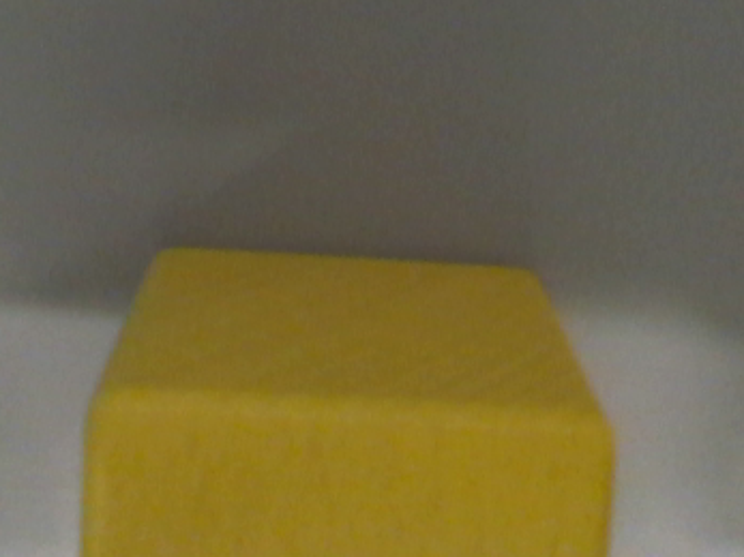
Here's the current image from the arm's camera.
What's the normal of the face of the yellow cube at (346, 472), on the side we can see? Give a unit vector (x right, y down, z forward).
x=0.03, y=0.24, z=-0.97

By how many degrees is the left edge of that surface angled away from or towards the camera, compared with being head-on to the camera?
1 deg towards the camera

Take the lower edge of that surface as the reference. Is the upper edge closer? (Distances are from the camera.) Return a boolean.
true

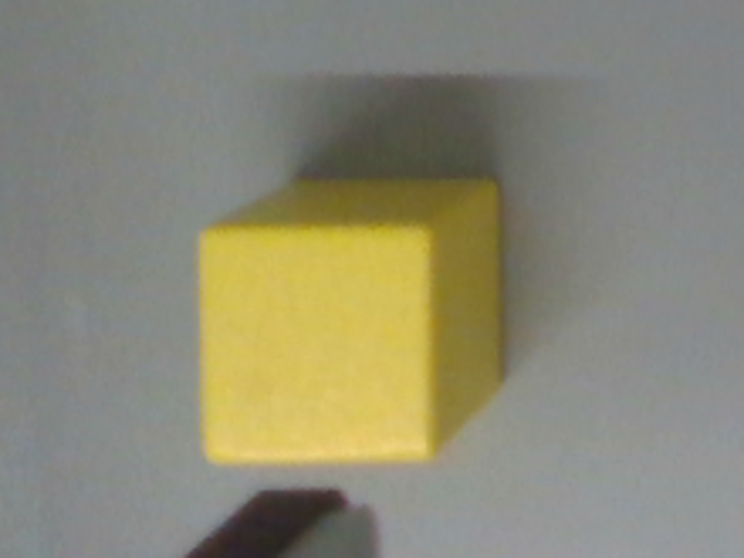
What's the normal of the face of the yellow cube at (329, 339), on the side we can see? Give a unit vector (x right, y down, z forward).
x=-0.29, y=0.17, z=-0.94

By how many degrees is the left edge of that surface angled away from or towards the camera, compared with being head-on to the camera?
18 deg away from the camera

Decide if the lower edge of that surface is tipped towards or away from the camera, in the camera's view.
away from the camera

